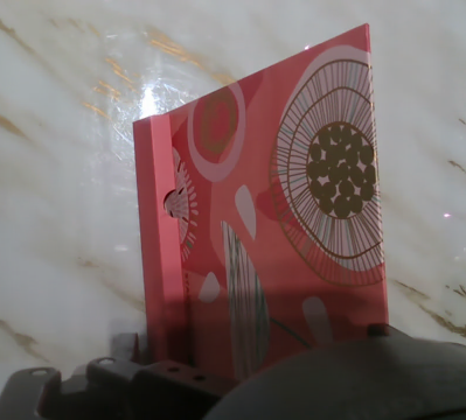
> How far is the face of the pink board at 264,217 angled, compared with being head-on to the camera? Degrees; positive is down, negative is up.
8
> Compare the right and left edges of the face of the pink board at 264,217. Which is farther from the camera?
the left edge
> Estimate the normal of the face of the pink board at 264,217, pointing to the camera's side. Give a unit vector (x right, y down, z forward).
x=-0.84, y=0.08, z=-0.53
